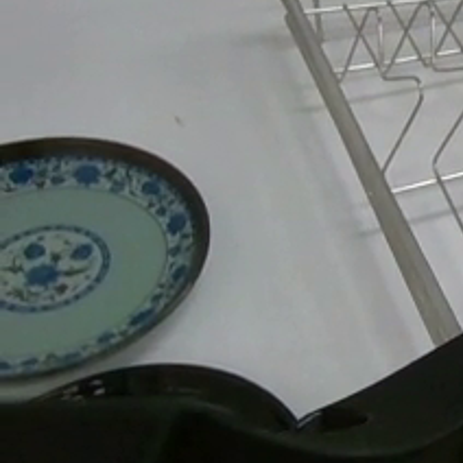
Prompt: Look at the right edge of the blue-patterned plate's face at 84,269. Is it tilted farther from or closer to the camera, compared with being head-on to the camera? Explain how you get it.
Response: Normal (right, down, forward): x=-0.09, y=-0.61, z=-0.79
Result: Closer to the camera.

